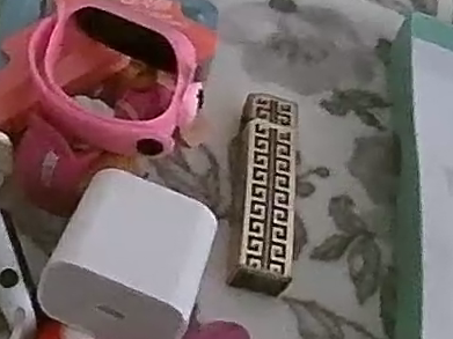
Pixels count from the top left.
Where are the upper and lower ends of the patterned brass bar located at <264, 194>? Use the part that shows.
<265, 93> and <260, 294>
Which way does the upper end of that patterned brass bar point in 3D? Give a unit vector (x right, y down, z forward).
(0.05, -0.81, 0.58)
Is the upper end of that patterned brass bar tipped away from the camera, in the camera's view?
yes
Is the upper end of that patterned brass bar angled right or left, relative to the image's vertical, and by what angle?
2 degrees right
